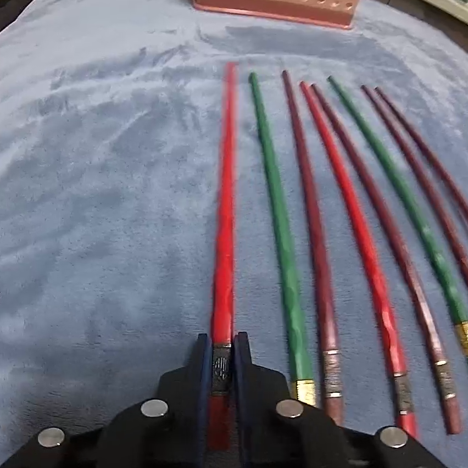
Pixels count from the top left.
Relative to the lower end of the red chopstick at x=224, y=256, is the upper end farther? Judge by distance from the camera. Yes.
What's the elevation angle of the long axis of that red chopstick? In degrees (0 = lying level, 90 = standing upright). 0 deg.
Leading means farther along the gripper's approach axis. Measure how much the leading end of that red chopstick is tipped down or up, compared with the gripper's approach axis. 47 deg up.
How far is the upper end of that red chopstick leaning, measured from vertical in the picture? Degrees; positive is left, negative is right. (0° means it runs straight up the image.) -2
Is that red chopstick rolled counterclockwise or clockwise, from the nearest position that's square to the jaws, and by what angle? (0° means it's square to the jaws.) 3 deg clockwise.
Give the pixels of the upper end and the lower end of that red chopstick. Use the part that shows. x=232, y=62 and x=216, y=450
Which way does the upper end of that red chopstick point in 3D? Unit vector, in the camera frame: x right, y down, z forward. x=0.02, y=-0.85, z=0.52
